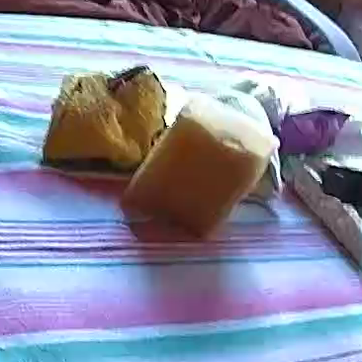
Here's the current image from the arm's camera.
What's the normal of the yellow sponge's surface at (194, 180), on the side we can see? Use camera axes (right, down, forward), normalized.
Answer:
x=-0.20, y=0.40, z=-0.89
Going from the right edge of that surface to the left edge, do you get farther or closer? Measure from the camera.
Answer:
Farther.
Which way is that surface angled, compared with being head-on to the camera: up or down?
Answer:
Down.
